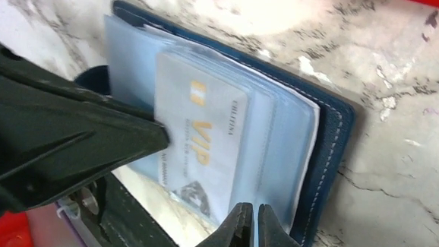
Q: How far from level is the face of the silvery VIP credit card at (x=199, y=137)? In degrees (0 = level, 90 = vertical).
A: 6°
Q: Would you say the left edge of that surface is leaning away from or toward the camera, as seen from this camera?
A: Away from the camera
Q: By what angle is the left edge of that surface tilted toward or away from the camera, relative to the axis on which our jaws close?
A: 33° away from the camera
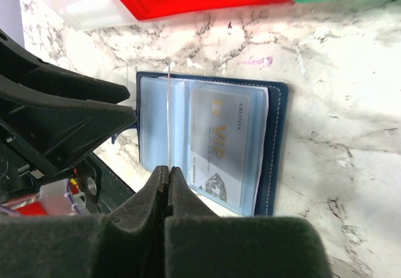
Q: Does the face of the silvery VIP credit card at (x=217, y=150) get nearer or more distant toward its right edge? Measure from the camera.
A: Nearer
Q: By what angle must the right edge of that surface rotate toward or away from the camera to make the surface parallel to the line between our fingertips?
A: Turn it 47° away from the camera
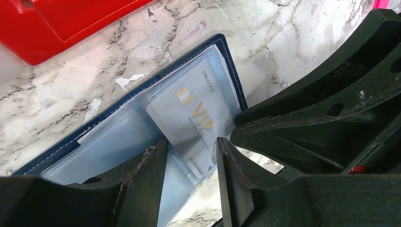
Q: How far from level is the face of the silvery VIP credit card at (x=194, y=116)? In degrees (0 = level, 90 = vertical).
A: 5°
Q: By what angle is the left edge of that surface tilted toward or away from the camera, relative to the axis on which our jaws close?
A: 35° toward the camera
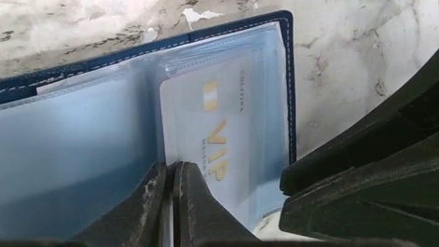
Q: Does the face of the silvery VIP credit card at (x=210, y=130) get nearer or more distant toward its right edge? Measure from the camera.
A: More distant
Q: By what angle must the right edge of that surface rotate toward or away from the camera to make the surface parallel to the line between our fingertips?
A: Turn it 42° toward the camera
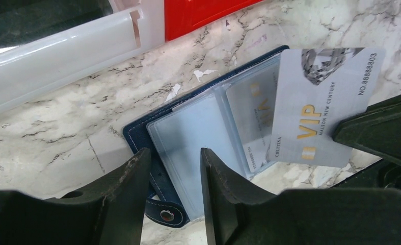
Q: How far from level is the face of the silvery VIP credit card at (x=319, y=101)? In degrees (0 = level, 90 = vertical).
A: 39°
